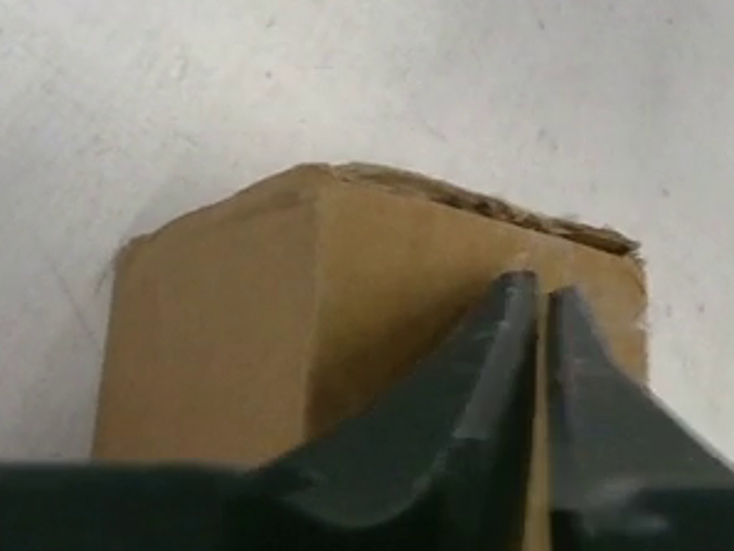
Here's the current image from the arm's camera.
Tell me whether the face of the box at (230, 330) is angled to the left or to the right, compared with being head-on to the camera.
left
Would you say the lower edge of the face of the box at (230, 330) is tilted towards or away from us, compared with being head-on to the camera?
towards
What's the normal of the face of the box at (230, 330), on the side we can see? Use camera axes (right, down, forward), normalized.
(-0.84, -0.13, -0.52)
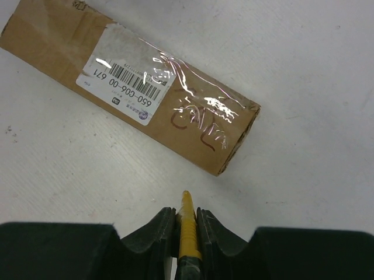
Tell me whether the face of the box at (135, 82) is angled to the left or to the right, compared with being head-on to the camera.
left
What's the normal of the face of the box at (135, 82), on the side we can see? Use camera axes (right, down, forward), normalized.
(-0.09, 0.08, -0.99)
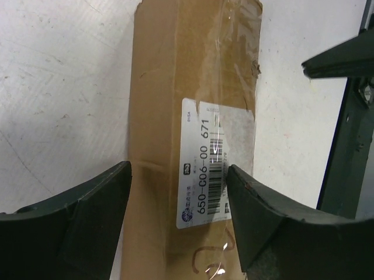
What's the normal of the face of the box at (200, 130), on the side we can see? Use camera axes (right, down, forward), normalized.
(0.56, 0.02, -0.83)
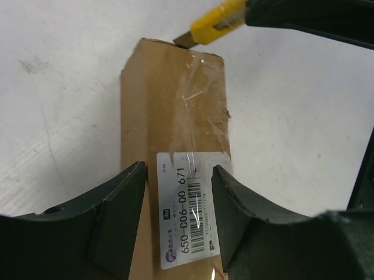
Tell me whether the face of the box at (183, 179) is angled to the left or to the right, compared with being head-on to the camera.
right
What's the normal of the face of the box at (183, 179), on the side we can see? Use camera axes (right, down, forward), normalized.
(0.50, -0.15, -0.85)
